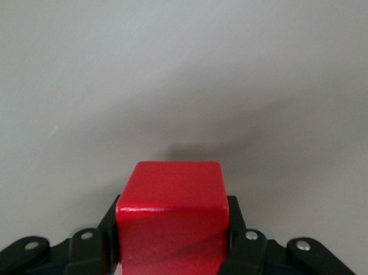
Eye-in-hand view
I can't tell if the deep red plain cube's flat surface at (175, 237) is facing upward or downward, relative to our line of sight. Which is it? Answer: Down
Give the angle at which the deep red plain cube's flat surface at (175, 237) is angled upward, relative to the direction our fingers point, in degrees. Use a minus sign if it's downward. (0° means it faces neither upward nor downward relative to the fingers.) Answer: -8
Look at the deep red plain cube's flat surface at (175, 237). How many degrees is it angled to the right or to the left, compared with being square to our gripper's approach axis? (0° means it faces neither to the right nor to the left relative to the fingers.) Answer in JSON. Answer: {"direction": "none", "degrees": 0}
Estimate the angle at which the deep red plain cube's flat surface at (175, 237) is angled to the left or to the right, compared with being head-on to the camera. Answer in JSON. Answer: {"direction": "left", "degrees": 4}
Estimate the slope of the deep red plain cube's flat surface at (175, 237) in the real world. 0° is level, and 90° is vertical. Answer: 5 degrees
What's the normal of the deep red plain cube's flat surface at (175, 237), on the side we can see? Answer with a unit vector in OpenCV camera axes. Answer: x=-0.03, y=0.34, z=-0.94
